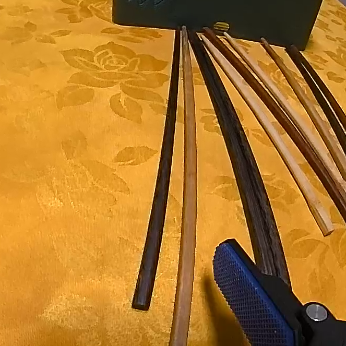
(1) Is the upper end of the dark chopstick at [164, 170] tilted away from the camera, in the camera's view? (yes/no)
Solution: yes
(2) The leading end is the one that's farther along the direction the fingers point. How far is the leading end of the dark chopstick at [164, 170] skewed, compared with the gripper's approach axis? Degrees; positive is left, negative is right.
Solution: -19
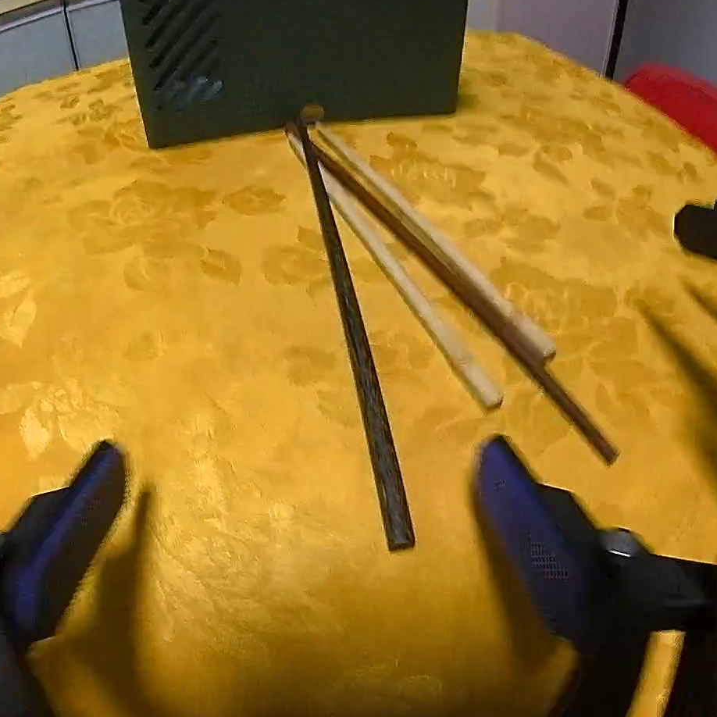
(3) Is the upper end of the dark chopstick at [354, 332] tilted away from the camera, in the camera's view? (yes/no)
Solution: yes
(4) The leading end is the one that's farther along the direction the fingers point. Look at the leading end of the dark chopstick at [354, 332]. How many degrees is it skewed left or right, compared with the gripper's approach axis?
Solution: left by 6°
